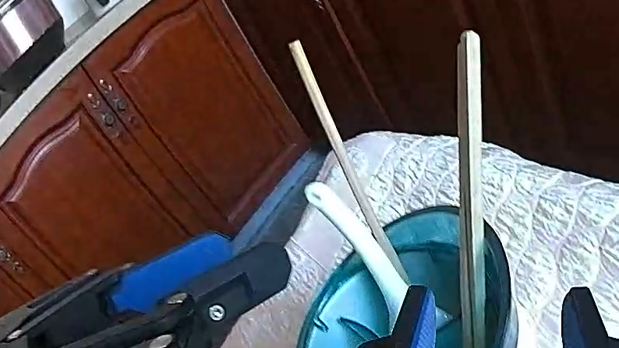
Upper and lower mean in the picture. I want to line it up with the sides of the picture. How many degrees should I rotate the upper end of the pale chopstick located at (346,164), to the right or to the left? turn it 25 degrees to the right
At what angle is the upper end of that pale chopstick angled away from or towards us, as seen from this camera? 14 degrees towards us
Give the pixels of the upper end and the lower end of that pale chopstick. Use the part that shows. (293,41) and (405,286)
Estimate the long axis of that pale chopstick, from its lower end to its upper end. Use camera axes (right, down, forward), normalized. [-0.43, -0.88, -0.20]
